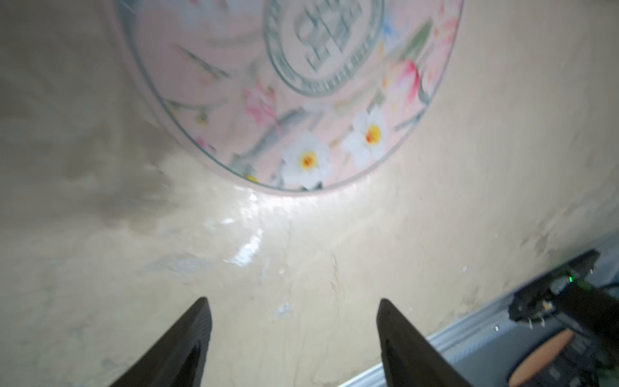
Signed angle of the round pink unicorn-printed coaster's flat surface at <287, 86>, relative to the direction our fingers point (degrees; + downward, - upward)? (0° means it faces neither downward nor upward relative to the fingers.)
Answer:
0
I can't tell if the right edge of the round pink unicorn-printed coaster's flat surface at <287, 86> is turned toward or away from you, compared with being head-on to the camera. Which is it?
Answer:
away
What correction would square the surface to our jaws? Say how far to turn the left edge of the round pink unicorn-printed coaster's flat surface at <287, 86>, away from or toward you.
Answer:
turn it away from me by 18 deg
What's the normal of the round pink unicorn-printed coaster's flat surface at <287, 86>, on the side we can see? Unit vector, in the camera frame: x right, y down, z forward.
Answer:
(0.34, 0.44, -0.83)
